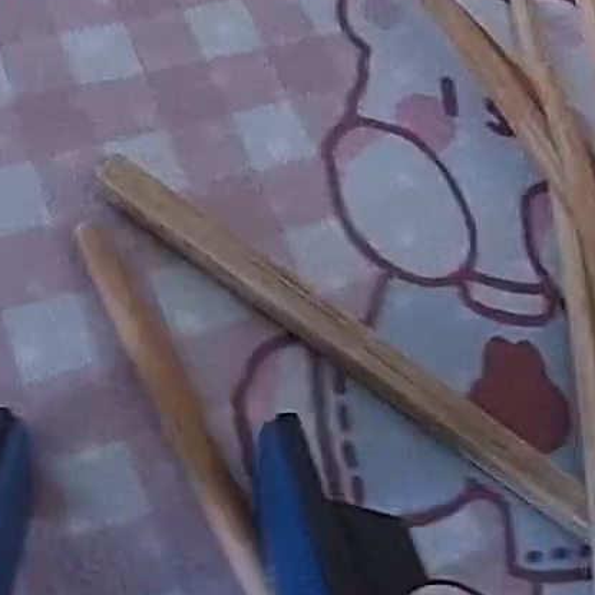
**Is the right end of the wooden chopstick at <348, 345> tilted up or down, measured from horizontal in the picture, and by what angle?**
down by 35°

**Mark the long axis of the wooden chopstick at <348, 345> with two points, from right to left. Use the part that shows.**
<594, 521> and <98, 168>

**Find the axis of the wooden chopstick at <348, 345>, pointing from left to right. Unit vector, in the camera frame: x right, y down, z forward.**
[0.82, 0.58, 0.00]

